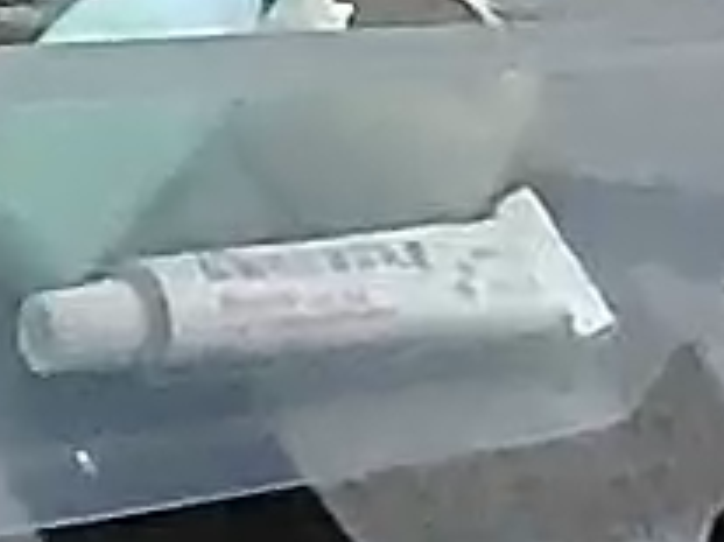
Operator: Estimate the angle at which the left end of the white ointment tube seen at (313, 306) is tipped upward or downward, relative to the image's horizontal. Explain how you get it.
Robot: Ends: left (16, 342); right (608, 265)
Result: 7° downward
